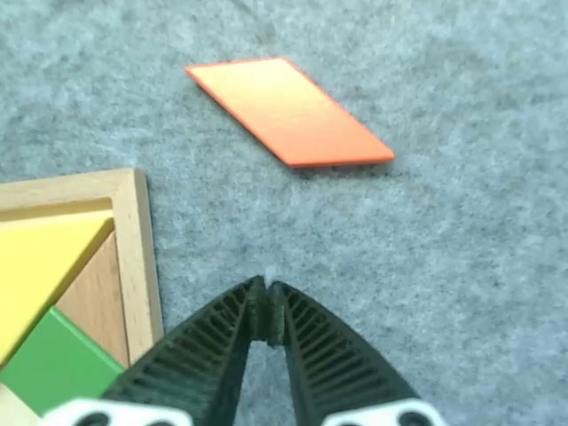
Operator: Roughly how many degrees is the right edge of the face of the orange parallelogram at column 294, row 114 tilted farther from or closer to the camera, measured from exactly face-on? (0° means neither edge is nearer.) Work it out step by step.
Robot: Normal (right, down, forward): x=-0.13, y=0.01, z=-0.99
Result: closer by 6°
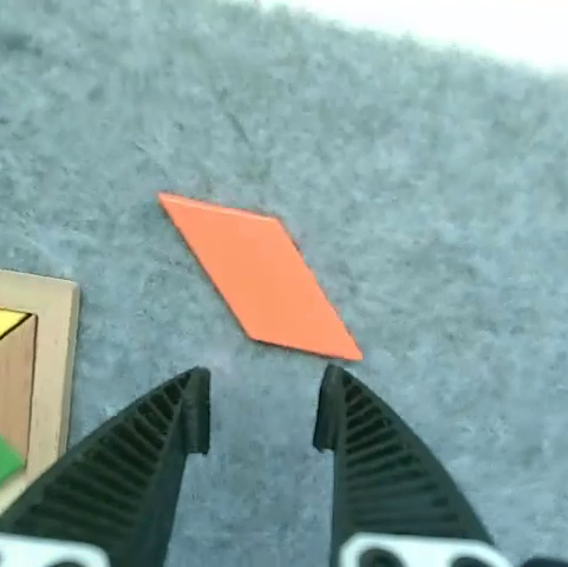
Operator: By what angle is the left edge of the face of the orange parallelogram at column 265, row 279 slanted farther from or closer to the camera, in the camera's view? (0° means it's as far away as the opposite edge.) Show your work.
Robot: Normal (right, down, forward): x=0.07, y=0.19, z=-0.98
Result: closer by 2°
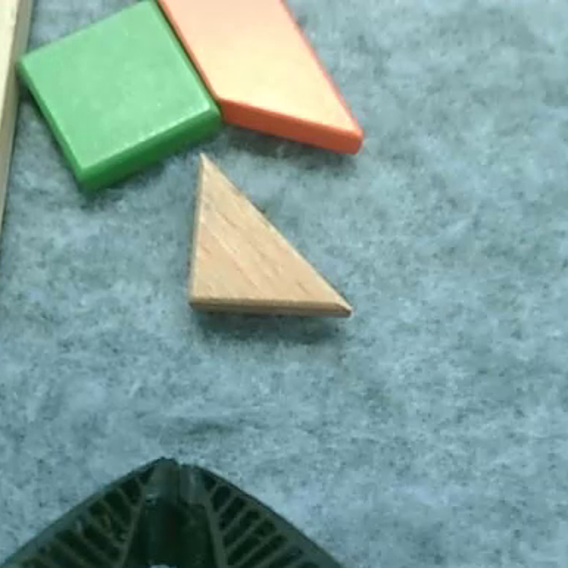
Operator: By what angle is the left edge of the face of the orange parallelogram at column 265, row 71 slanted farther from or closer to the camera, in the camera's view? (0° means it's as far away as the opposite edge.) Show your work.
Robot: Normal (right, down, forward): x=0.09, y=-0.33, z=-0.94
Result: closer by 4°
